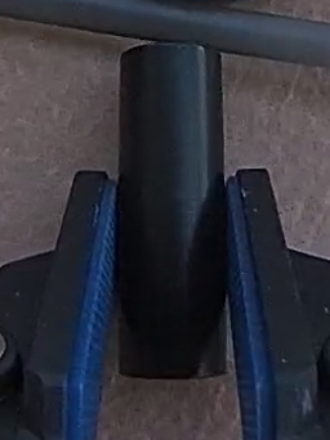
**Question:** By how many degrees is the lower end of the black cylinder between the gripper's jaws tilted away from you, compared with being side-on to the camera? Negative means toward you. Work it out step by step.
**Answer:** Ends: lower column 177, row 379; upper column 166, row 43
Axis, upper to lower (right, down, forward): (0.03, 1.00, -0.05)
Result: -4

